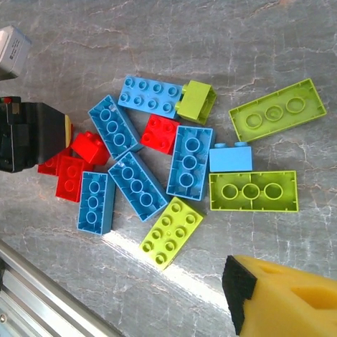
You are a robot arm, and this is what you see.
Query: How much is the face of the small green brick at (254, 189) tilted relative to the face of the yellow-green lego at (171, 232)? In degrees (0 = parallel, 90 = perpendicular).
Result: 2 degrees
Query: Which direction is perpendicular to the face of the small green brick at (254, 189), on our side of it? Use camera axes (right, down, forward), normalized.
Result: [-0.33, -0.04, -0.94]
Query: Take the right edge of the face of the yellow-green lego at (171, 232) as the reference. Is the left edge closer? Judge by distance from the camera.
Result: no
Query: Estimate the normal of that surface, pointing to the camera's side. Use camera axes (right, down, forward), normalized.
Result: [-0.30, -0.03, -0.95]
